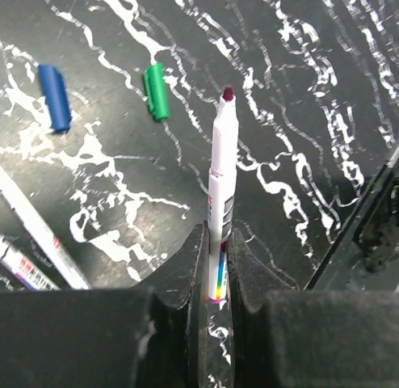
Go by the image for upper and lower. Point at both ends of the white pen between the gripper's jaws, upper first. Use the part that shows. (228, 87) and (215, 300)
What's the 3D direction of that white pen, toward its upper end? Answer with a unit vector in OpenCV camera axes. [0.00, -0.77, -0.64]
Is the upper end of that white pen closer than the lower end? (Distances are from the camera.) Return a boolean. true
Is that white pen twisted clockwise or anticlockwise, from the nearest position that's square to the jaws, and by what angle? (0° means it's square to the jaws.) 3 deg clockwise
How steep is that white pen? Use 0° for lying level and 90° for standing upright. 36 deg
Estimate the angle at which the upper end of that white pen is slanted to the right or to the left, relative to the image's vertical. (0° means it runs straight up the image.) 3 deg right
